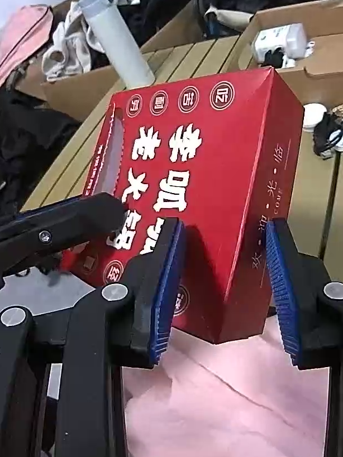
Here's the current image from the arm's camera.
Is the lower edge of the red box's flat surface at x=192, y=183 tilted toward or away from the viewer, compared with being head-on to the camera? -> toward the viewer
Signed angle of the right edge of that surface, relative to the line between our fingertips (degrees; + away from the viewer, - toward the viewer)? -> -34
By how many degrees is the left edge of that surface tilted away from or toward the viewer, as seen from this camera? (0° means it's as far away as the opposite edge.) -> away from the viewer by 40°
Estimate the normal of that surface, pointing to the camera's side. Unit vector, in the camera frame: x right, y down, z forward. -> (-0.67, -0.18, -0.72)
